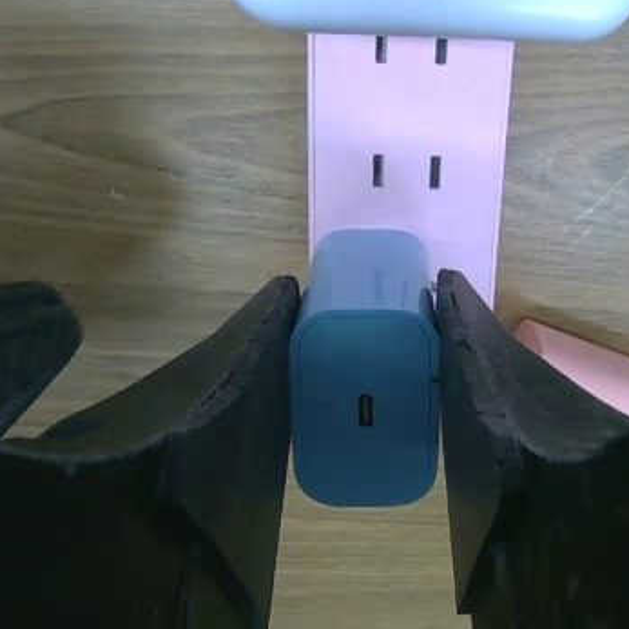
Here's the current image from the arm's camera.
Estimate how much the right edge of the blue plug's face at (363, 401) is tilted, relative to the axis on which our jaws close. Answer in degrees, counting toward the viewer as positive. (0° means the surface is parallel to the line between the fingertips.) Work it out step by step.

Normal (right, down, forward): (-0.09, 0.42, -0.90)
Line between the fingertips: (0.99, 0.00, -0.12)
Result: -1

